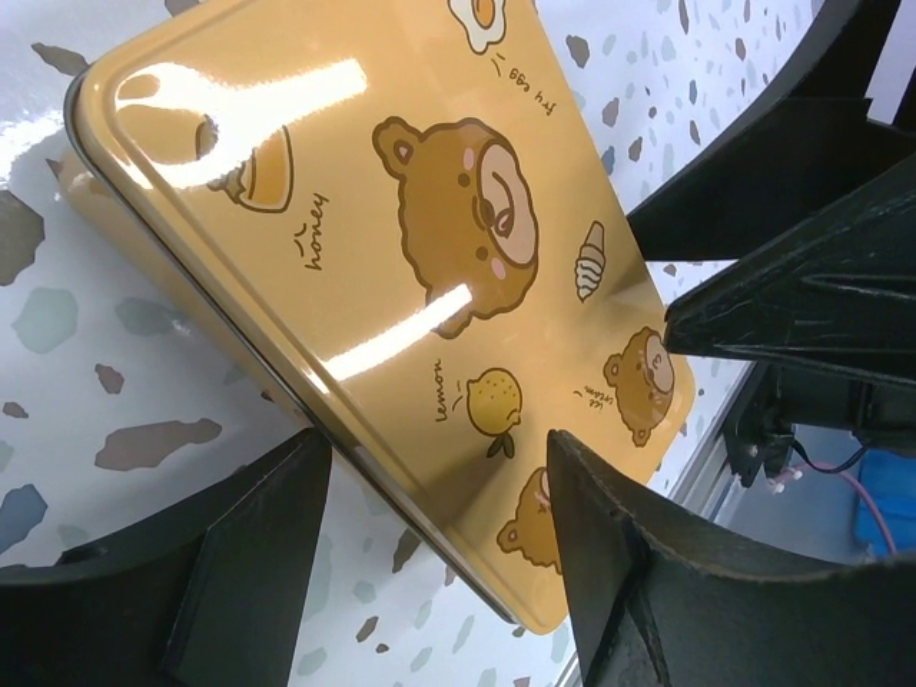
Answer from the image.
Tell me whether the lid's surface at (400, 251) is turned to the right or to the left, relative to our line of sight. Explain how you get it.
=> Normal (right, down, forward): x=0.62, y=0.06, z=-0.78
Result: right
